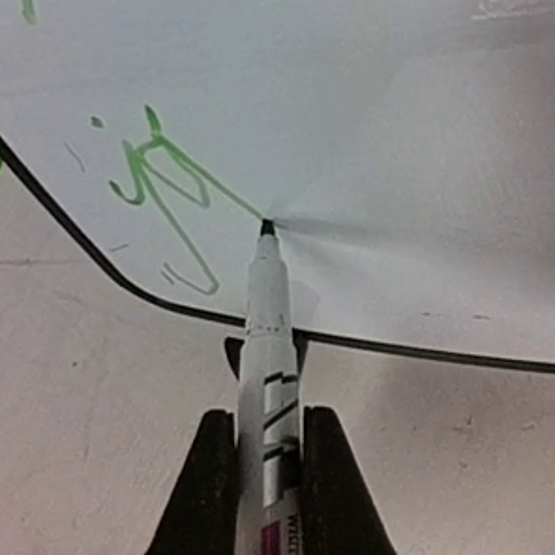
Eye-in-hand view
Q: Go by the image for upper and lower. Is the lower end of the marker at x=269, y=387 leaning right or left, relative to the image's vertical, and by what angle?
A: 0°
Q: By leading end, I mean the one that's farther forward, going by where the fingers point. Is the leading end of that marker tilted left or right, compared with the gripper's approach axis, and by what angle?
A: 0°
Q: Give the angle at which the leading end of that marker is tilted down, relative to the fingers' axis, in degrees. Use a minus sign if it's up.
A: 2
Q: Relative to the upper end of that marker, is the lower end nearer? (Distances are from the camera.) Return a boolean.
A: true
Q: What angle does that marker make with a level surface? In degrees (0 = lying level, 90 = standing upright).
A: 36°
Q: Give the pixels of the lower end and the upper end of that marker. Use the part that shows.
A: x=270, y=554 and x=268, y=220
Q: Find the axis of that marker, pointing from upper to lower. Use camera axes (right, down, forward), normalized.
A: [0.01, 0.63, -0.78]
